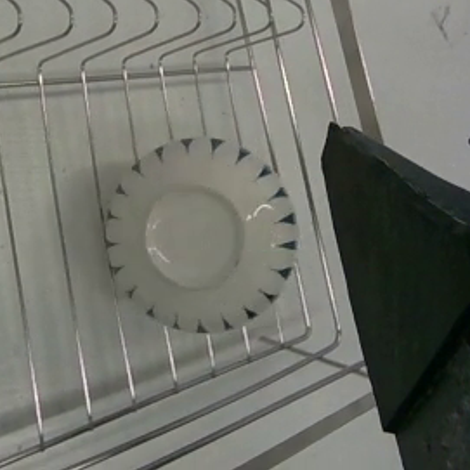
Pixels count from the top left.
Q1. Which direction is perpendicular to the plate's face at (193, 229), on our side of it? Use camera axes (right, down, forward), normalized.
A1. x=-0.11, y=-0.11, z=-0.99

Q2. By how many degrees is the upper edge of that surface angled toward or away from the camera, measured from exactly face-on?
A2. 7° away.

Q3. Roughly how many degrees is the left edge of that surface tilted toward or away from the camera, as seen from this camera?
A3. 10° away.

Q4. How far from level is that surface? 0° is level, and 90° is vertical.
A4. 47°.

